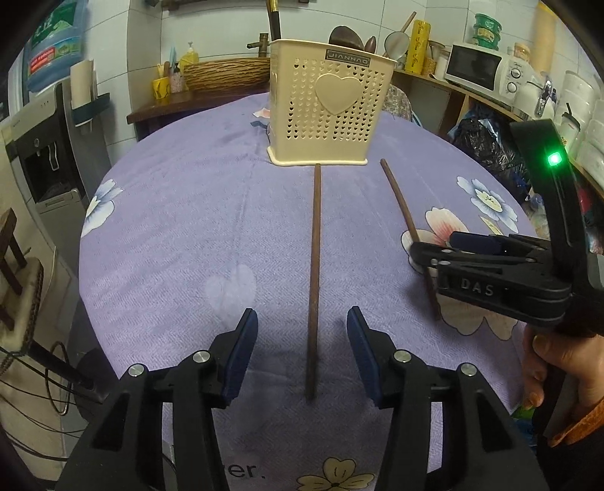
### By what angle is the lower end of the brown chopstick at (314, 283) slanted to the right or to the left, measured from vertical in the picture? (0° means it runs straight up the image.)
left by 2 degrees

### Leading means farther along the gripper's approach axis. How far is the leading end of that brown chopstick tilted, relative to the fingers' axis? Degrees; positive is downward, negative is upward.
-33

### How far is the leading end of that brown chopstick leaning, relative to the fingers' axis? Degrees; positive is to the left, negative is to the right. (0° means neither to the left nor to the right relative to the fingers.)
-4

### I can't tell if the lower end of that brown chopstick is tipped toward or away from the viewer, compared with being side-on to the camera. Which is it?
toward

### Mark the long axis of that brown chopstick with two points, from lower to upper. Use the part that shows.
(309, 401) and (317, 164)

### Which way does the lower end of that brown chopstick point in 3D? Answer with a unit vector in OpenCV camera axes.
[-0.06, 0.72, -0.69]

